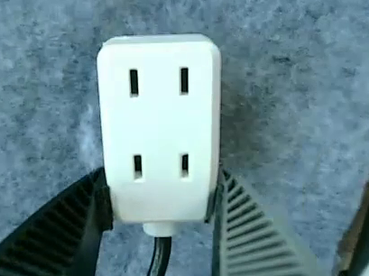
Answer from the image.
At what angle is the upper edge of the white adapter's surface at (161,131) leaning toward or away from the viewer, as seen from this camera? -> 22 degrees toward the viewer.
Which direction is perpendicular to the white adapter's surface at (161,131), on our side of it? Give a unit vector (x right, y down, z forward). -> (0.03, 0.39, -0.92)
